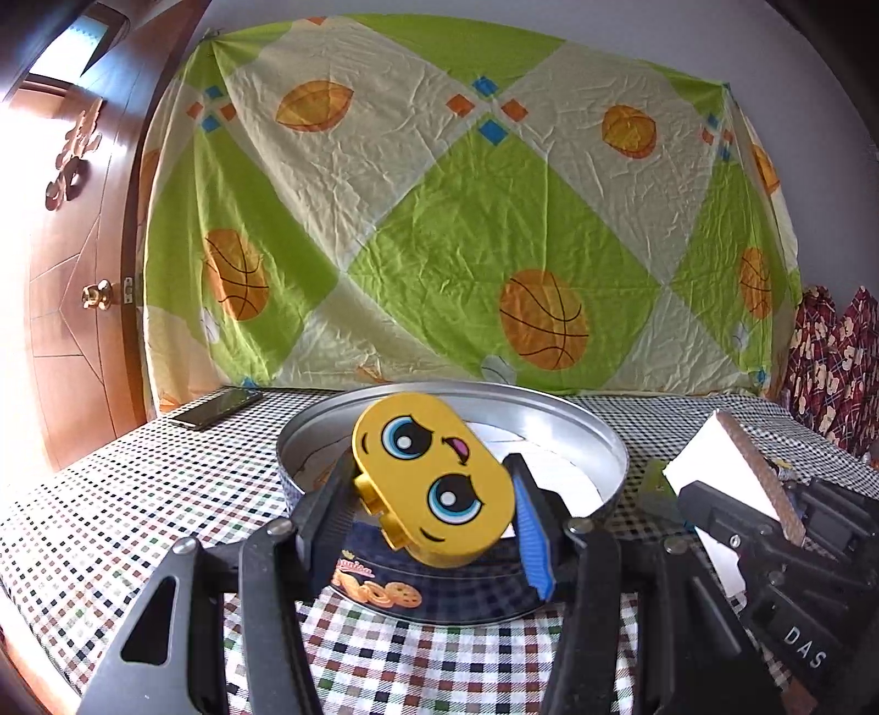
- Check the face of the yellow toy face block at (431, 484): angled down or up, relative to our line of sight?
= up
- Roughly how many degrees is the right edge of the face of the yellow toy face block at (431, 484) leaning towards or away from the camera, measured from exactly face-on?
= away by 4 degrees
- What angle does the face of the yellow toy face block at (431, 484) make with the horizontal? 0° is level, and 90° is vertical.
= 37 degrees
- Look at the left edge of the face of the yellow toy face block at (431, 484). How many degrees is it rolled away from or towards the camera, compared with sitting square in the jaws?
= towards by 3 degrees
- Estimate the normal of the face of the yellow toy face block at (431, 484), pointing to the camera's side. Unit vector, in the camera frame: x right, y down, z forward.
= x=0.09, y=-0.67, z=-0.74
